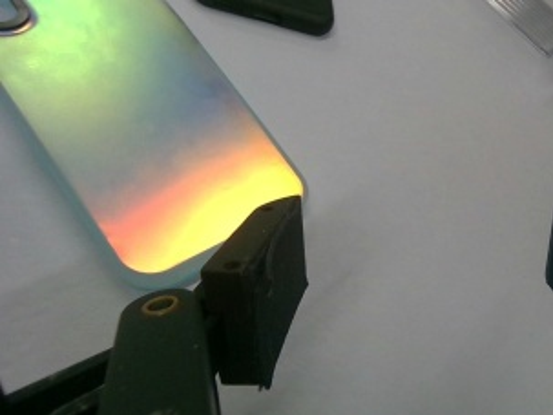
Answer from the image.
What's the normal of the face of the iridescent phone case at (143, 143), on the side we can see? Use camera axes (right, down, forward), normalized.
[0.18, -0.50, -0.84]
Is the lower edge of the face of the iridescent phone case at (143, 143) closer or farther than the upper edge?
closer
